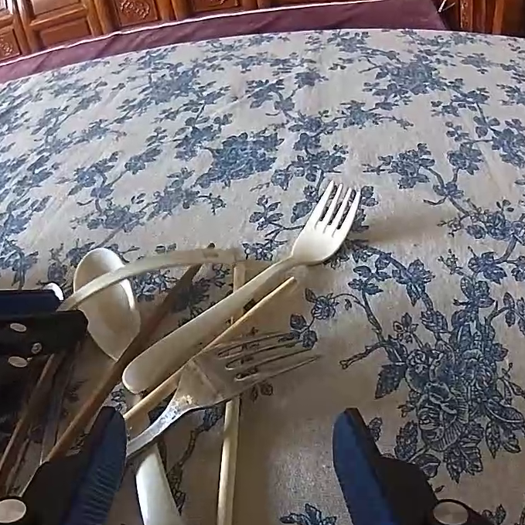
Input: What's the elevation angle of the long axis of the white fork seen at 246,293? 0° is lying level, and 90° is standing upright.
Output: 4 deg
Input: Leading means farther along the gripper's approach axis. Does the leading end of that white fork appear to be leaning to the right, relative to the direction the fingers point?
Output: yes
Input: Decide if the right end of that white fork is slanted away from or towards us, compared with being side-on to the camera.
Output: away
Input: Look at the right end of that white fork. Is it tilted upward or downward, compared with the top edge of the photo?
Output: up
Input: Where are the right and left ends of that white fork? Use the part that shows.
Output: 367,199 and 126,386
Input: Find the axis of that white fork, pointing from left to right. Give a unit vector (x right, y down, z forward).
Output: (0.69, -0.52, 0.50)
